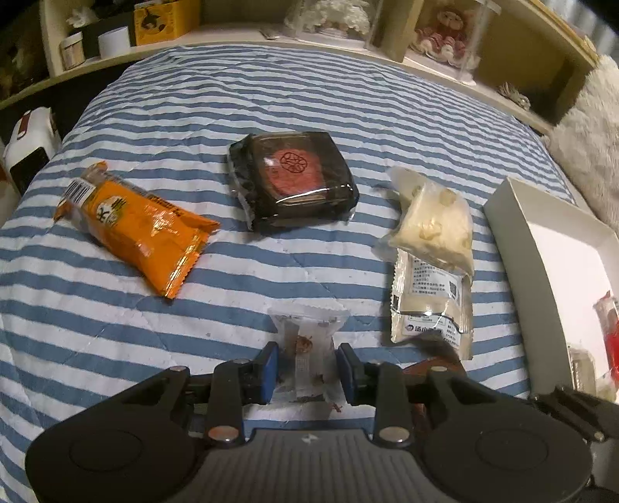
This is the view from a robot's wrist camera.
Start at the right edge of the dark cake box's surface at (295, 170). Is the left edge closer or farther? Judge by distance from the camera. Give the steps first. Normal (right, down, forward): [0.23, -0.43, -0.88]
Result: closer
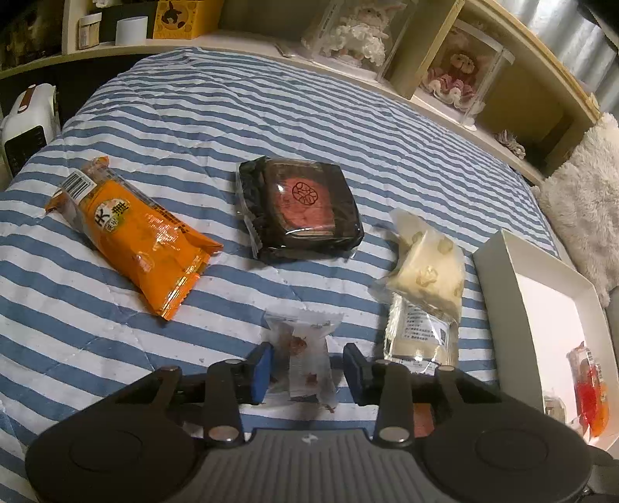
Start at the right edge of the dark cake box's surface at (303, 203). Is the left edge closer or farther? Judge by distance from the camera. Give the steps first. Normal (right, down, forward): [0.36, -0.45, -0.82]
Result: closer
